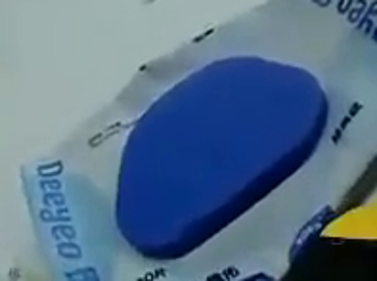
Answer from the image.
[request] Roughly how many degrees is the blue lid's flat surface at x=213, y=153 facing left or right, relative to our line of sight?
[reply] left by 32 deg
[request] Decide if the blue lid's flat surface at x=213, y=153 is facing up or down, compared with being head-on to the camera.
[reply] up
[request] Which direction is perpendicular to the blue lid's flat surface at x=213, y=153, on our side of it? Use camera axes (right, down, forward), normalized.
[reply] (-0.51, -0.47, -0.72)
